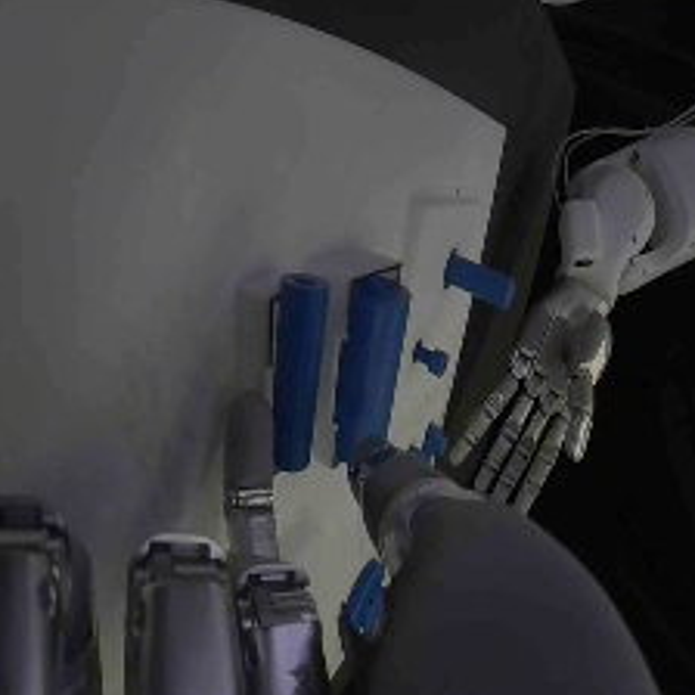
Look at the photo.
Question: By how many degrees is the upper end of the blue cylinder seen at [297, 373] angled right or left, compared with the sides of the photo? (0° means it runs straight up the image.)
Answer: right by 5°

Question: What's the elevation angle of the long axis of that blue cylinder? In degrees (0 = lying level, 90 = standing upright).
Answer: 4°

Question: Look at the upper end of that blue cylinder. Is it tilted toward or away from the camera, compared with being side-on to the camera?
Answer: toward the camera

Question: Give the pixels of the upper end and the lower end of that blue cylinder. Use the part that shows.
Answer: [307, 274] and [289, 471]

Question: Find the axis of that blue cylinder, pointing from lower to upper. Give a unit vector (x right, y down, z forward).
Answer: x=0.16, y=-0.89, z=-0.43

